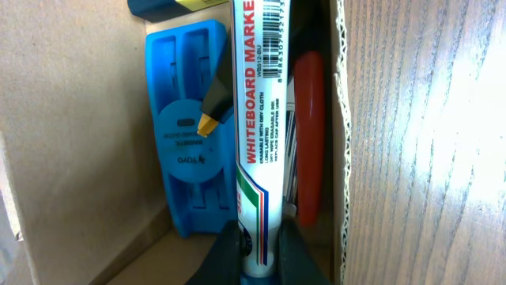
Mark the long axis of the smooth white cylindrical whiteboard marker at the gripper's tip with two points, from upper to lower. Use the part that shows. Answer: (x=260, y=0) and (x=259, y=276)
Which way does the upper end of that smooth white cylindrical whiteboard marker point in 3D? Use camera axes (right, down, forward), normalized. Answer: [0.00, -0.96, -0.29]
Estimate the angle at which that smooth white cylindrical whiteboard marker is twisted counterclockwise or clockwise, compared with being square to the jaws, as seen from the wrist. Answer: 1° counterclockwise
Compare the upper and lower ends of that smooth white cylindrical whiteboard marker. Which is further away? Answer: lower
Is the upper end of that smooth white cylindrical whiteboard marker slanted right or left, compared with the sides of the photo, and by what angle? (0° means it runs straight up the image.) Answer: 0°
